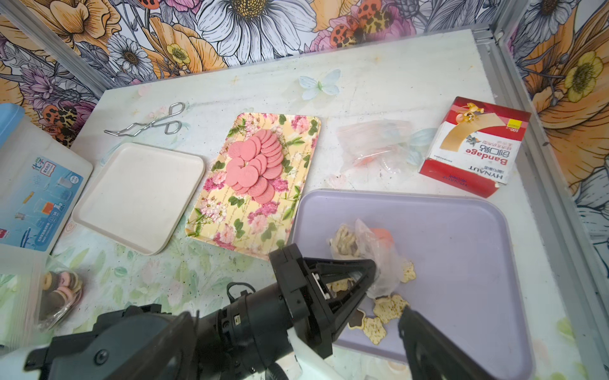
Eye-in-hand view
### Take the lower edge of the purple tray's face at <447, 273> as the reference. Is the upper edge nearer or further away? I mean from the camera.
Further away.

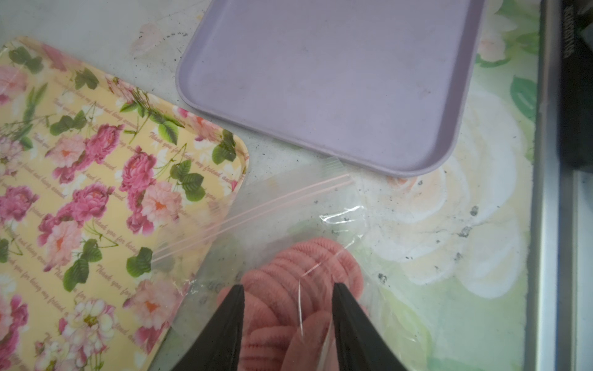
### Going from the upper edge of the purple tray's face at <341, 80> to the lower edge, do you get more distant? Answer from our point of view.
No.

